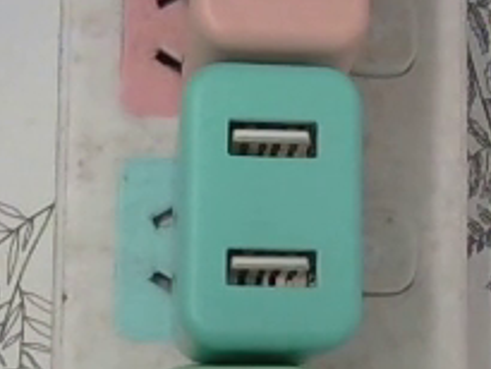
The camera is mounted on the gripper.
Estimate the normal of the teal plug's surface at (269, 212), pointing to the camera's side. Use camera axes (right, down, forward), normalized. (0.07, -0.23, -0.97)
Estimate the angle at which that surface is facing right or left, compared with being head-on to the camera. right by 6 degrees
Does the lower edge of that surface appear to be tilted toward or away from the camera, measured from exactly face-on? toward
